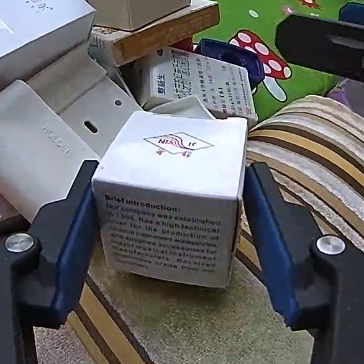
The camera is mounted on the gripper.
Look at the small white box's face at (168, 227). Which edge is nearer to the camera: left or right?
right

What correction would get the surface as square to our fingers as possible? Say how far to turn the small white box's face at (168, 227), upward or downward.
turn it up by 8°

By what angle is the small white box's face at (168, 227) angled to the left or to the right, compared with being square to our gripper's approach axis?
left by 11°

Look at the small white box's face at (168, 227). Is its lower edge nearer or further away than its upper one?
further away

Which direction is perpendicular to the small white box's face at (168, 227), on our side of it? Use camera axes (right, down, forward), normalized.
x=-0.15, y=0.63, z=-0.76

